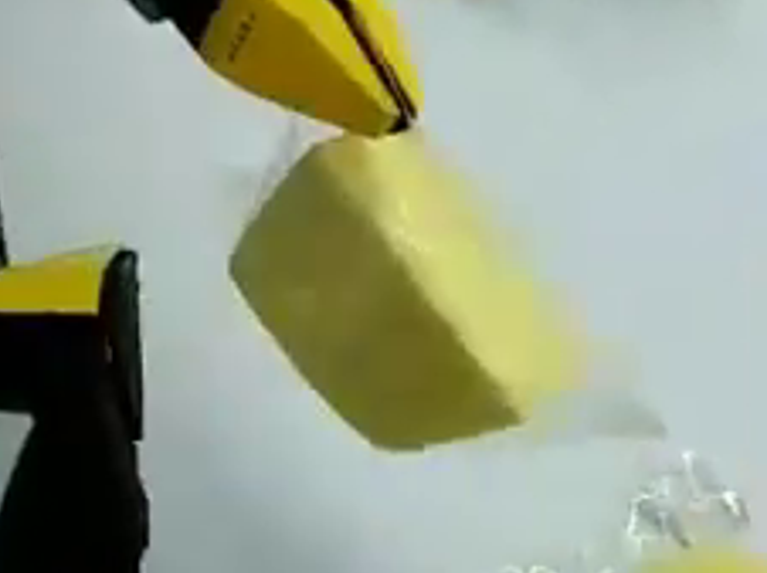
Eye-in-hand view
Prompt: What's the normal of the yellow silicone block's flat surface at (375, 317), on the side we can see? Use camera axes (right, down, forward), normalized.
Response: [-0.59, 0.34, -0.73]

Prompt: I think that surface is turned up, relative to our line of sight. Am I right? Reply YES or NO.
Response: NO

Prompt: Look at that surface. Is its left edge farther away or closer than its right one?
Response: farther away

